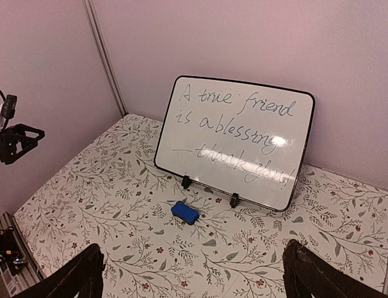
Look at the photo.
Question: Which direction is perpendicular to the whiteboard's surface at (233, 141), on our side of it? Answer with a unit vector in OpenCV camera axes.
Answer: [-0.48, -0.09, -0.87]

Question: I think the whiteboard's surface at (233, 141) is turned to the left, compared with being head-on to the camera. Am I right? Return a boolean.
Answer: True

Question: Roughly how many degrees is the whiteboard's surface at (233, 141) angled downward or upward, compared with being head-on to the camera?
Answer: 7 deg up

